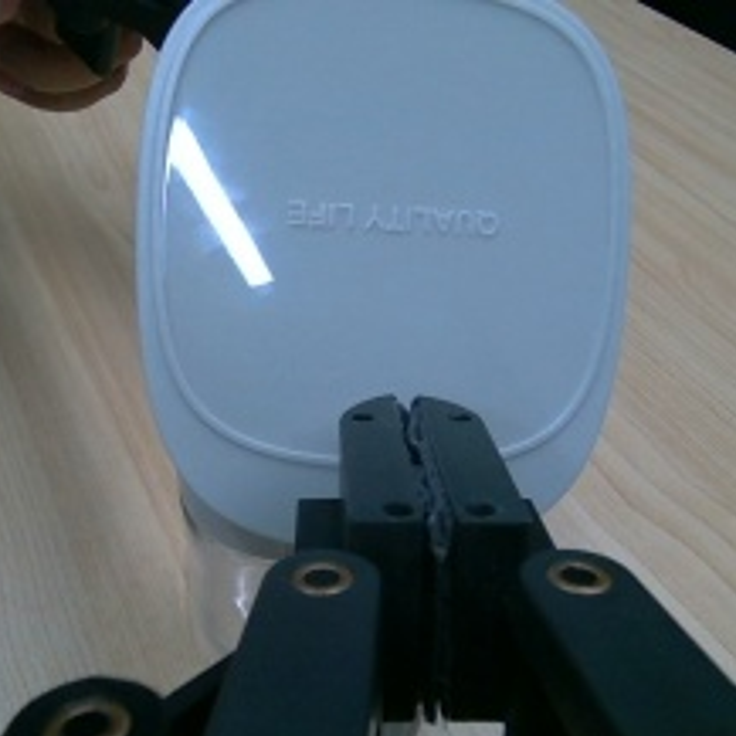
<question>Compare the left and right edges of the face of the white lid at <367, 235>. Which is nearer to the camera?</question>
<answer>The left edge.</answer>
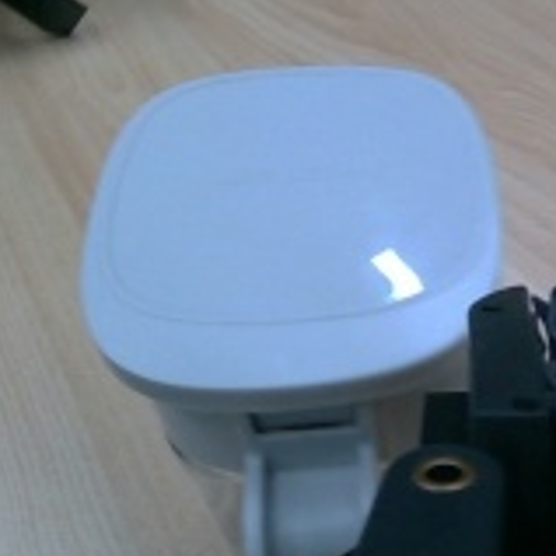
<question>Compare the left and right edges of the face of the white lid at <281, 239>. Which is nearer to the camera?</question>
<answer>The right edge.</answer>
